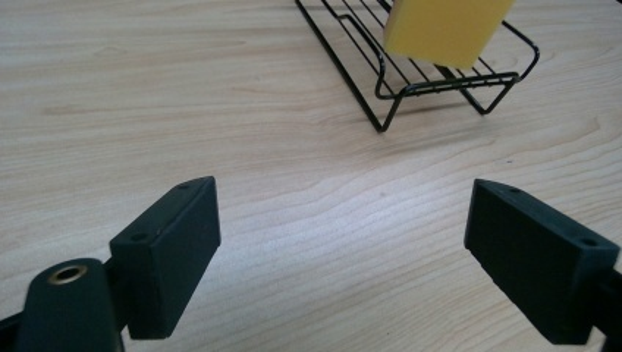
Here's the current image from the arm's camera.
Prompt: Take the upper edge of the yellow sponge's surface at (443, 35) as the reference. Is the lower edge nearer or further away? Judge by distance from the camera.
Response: further away

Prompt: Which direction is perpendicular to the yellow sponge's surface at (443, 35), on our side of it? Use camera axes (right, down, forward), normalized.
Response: x=-0.09, y=0.78, z=-0.62

